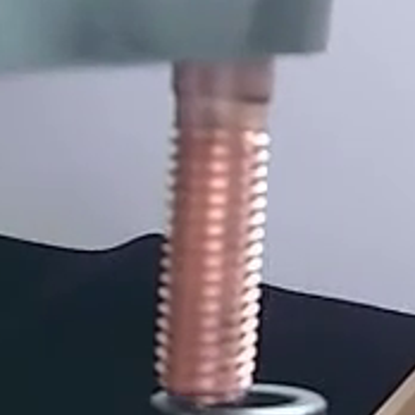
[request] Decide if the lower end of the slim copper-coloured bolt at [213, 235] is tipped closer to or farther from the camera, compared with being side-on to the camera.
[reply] Farther from the camera.
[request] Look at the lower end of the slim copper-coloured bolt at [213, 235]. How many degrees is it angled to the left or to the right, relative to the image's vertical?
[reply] To the left by 4 degrees.
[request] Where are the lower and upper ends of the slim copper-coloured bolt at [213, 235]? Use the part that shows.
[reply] [201, 404] and [226, 60]
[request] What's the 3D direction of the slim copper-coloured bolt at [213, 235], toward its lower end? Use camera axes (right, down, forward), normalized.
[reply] x=-0.07, y=0.98, z=0.20
